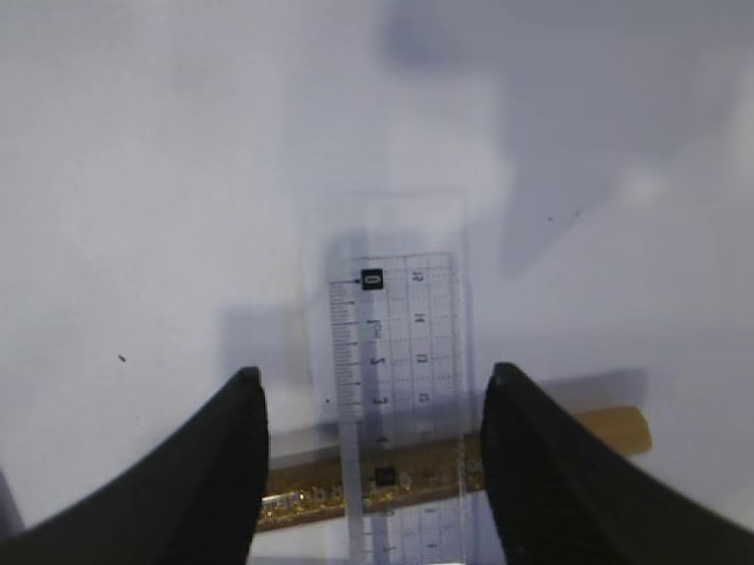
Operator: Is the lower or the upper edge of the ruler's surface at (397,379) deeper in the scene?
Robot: lower
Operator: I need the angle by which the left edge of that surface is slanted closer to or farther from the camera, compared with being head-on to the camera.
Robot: 5 degrees closer
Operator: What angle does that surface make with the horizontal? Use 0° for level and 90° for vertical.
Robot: 0 degrees
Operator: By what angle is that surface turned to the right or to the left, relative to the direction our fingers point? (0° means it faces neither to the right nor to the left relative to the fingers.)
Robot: 2 degrees right
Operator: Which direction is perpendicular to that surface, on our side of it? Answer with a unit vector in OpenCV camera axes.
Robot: (0.05, 0.22, -0.97)
